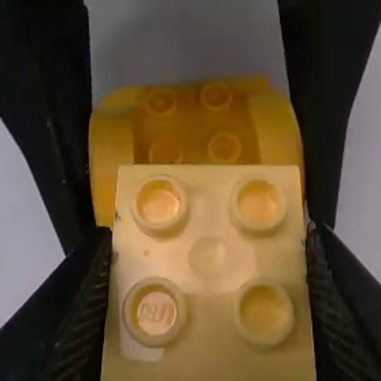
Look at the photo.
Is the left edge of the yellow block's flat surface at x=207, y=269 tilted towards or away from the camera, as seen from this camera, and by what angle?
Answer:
0°
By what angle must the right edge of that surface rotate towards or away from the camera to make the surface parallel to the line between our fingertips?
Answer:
0°
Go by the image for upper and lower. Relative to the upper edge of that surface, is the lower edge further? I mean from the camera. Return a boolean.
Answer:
false
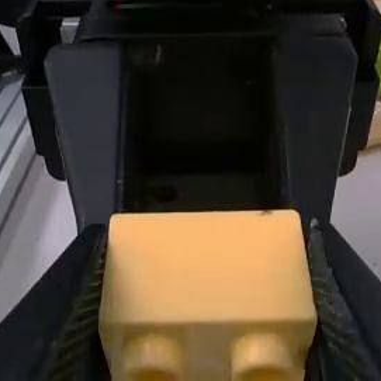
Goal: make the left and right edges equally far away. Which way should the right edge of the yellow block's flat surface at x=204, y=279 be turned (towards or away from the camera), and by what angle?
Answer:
turn it away from the camera by 1°
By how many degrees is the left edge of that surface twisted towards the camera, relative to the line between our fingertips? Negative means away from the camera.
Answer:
-1
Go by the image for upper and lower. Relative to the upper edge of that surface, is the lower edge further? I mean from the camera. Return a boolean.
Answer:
false
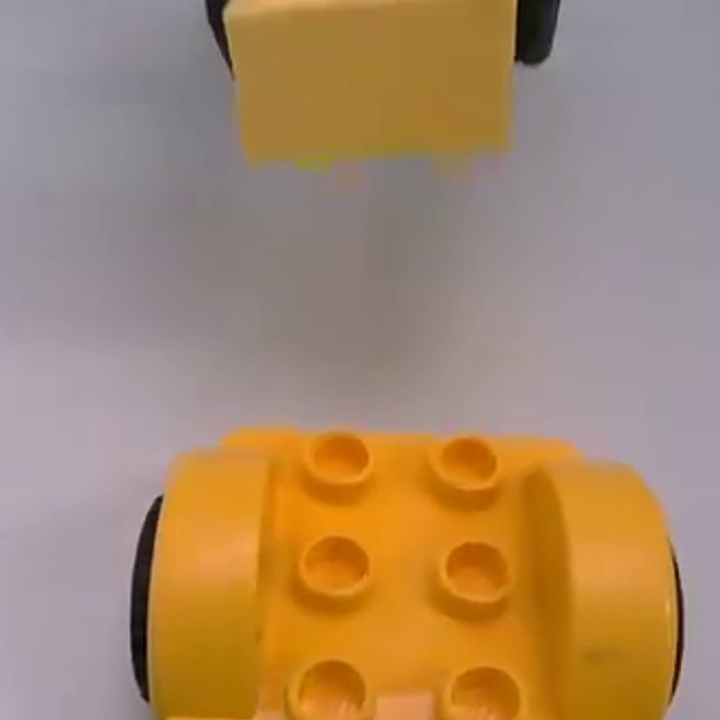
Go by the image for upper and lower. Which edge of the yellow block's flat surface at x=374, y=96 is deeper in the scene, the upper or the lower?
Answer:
lower
